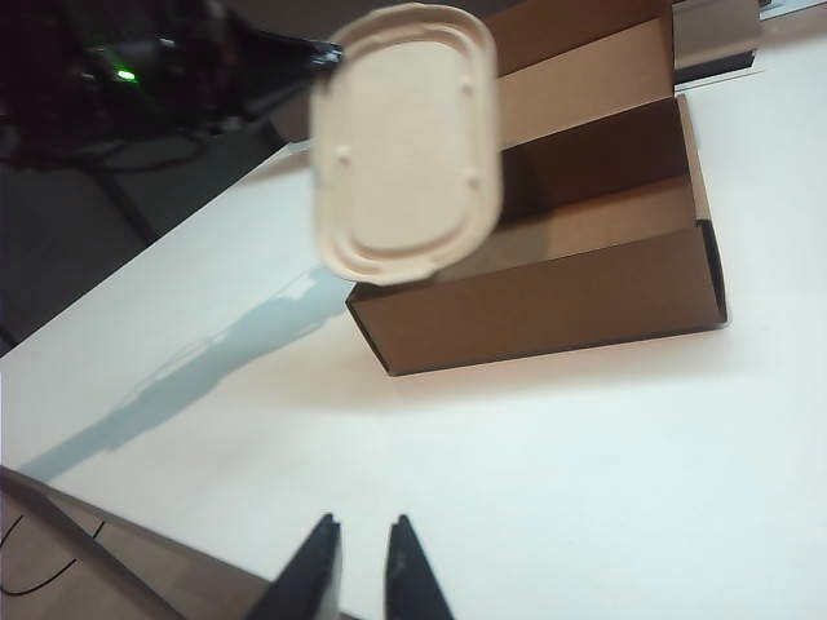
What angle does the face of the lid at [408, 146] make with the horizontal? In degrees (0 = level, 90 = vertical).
40°

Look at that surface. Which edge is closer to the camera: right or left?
the right edge

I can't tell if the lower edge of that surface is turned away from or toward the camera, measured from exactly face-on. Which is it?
toward the camera

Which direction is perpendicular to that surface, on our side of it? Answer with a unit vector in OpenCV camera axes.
[-0.63, -0.18, -0.76]

